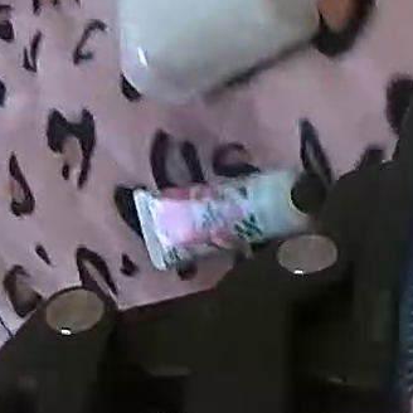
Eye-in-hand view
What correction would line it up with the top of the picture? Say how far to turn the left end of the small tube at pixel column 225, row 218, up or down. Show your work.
Ends: left column 142, row 237; right column 307, row 196
Result: Turn it 14° up.
